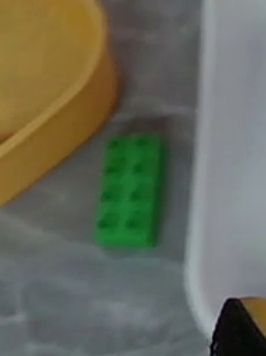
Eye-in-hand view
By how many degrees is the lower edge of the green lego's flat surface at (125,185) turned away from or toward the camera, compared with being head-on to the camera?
20 degrees toward the camera

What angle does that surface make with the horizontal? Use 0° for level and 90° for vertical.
2 degrees

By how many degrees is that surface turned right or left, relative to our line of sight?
17 degrees left

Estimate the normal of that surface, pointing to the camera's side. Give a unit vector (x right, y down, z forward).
[-0.26, -0.34, -0.90]

